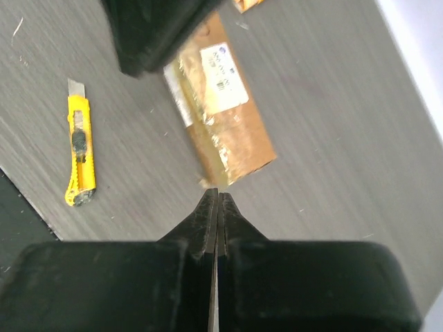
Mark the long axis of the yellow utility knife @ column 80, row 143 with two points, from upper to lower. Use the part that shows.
column 76, row 80 and column 84, row 205

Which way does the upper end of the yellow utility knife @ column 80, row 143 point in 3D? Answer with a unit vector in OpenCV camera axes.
x=-0.09, y=-1.00, z=0.05

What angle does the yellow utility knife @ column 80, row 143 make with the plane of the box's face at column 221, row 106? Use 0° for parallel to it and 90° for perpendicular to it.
0 degrees

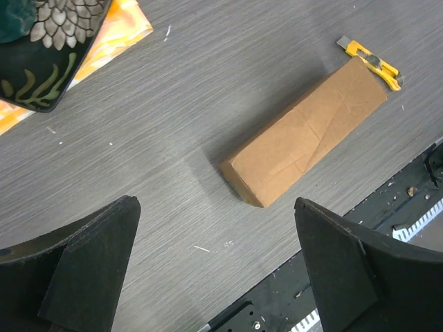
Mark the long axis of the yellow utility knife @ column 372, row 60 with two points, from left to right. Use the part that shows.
column 340, row 37 and column 404, row 85

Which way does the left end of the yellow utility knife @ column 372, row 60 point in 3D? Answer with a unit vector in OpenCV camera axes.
x=-0.87, y=-0.41, z=-0.28

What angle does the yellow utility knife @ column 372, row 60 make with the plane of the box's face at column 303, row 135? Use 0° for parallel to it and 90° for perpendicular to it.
8 degrees

